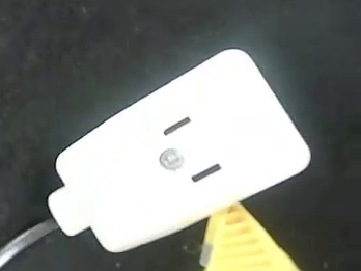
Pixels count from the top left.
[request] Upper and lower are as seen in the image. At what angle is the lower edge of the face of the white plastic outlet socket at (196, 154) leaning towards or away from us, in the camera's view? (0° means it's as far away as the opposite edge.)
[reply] Away by 7 deg.
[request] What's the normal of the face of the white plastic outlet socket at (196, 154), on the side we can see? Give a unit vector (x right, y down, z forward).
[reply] x=0.02, y=0.09, z=-1.00
